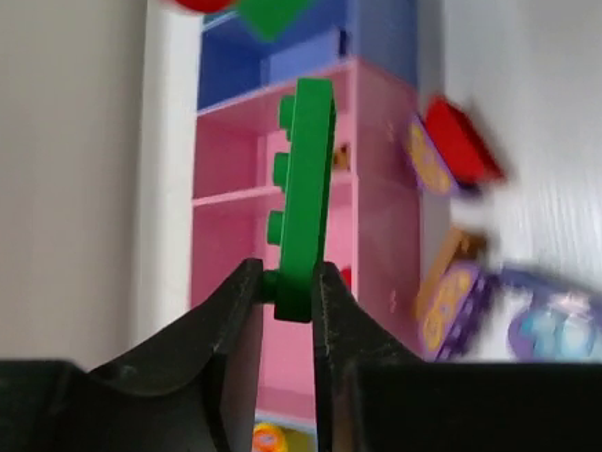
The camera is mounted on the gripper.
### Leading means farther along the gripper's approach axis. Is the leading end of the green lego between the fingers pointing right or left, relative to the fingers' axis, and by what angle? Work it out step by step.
Ends: upper (317, 79); lower (287, 321)
Axis, lower to upper (right, down, forward): (0.12, -0.99, 0.05)
Fingers: (0.02, -0.79, 0.62)
Result: 8° right

